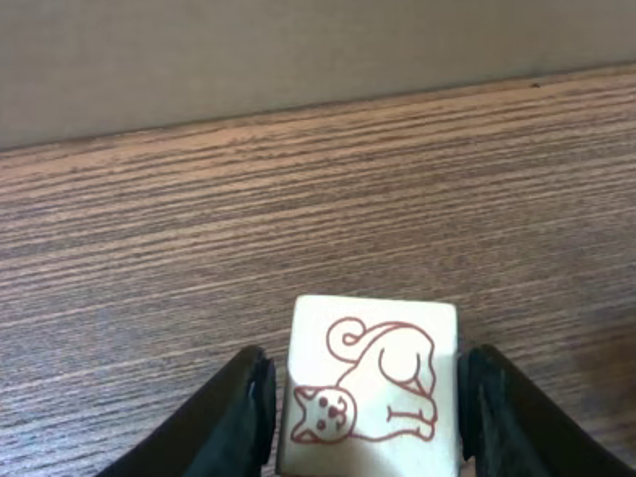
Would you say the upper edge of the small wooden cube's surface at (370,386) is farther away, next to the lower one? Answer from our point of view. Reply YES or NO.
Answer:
YES
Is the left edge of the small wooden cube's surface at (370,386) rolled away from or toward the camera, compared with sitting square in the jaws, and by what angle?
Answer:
toward by 2 deg
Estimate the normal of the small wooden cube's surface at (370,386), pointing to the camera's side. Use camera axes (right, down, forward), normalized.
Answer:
[-0.06, -0.41, -0.91]
